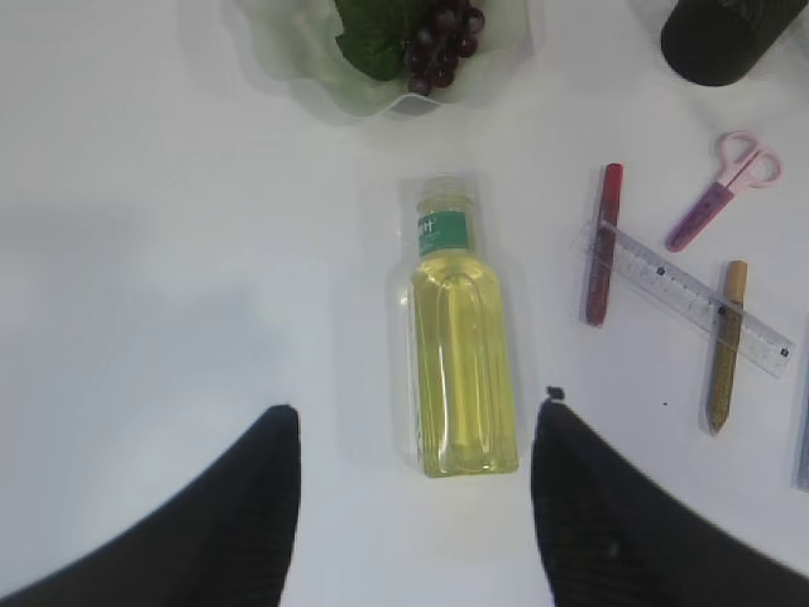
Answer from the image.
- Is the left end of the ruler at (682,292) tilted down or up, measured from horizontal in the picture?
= up
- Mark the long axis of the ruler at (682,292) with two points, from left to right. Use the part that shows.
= (588,227) and (789,365)
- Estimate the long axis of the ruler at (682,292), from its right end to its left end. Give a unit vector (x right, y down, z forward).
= [-0.78, -0.60, 0.16]
